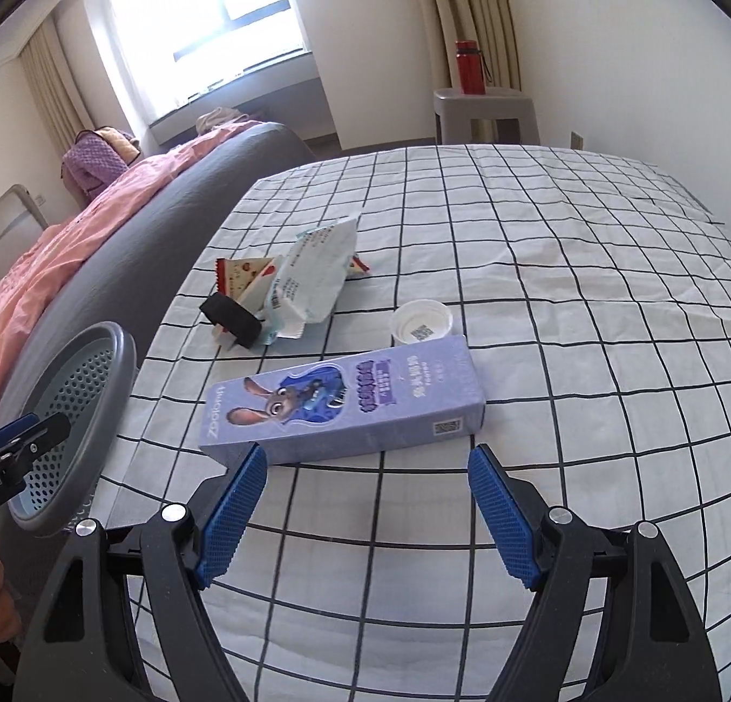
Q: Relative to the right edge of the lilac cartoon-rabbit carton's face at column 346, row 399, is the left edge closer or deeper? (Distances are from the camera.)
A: Deeper
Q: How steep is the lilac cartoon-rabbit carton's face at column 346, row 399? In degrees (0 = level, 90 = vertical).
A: 1 degree
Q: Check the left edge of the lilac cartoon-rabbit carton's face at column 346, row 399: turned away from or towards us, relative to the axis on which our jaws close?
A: Away
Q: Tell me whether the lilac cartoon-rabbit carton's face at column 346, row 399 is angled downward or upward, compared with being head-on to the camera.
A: Up
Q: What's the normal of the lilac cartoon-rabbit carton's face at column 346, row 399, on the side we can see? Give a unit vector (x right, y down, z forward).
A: x=-0.22, y=-0.61, z=-0.76
